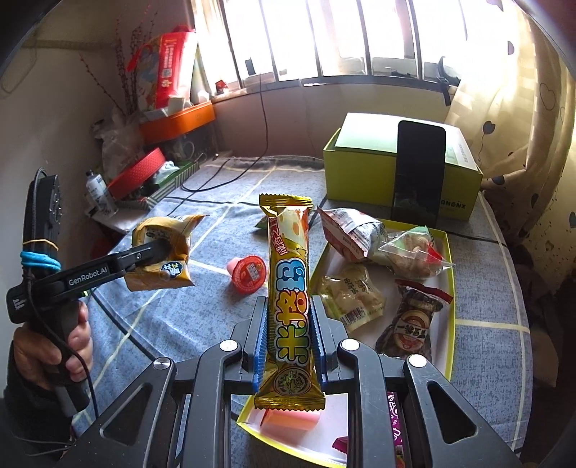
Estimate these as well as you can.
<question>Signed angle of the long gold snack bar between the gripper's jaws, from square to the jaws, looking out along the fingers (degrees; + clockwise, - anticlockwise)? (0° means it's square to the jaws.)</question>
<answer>0</answer>
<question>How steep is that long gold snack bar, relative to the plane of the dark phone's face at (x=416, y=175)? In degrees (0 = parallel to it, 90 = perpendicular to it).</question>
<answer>41°</answer>
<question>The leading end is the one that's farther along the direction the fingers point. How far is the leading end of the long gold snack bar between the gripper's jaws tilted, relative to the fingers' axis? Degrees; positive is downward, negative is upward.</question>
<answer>-51</answer>
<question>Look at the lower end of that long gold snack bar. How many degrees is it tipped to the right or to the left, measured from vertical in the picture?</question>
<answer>0°</answer>
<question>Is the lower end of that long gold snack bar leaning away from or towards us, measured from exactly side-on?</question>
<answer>towards</answer>
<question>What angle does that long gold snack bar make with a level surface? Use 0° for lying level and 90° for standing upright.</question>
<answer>23°</answer>
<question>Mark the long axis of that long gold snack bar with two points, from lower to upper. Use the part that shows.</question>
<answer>(x=288, y=411) and (x=289, y=193)</answer>
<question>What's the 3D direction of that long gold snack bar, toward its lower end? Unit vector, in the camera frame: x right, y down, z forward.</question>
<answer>[-0.01, 0.89, -0.46]</answer>
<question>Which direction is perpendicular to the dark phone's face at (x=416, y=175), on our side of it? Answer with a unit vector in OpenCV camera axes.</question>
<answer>[-0.48, 0.32, -0.82]</answer>
